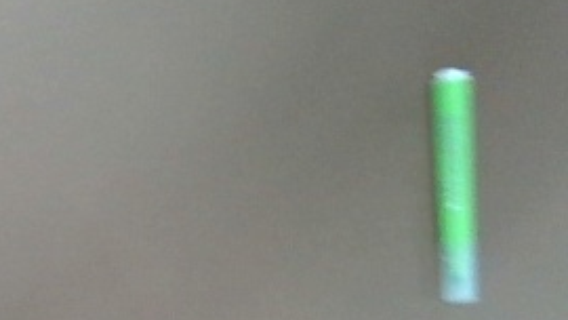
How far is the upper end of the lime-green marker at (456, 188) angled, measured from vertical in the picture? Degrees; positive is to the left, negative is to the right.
3
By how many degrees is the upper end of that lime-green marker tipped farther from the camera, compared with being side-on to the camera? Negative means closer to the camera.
0
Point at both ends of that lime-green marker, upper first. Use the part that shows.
(450, 67) and (461, 303)
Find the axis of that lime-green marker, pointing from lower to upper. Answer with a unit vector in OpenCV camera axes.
(-0.14, -0.99, 0.06)
